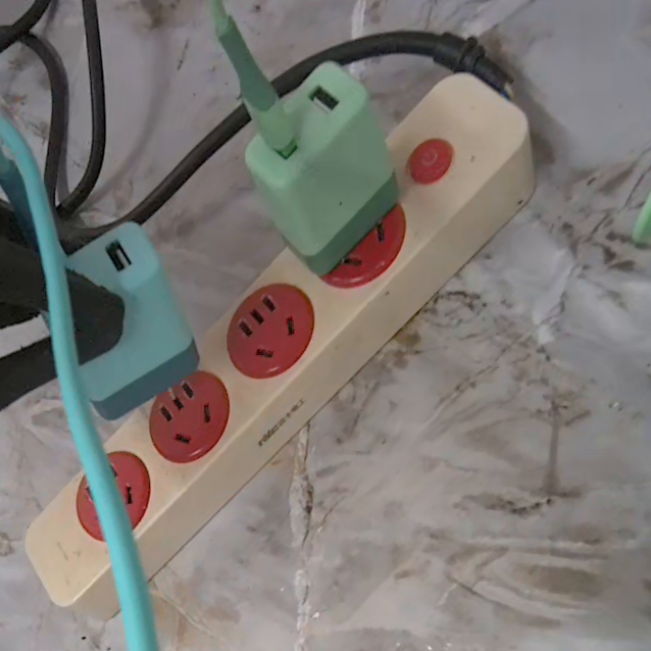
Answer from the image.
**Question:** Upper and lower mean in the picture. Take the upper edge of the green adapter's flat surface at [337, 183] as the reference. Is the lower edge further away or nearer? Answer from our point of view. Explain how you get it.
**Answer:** Normal (right, down, forward): [0.57, 0.54, -0.62]
Result: Further away

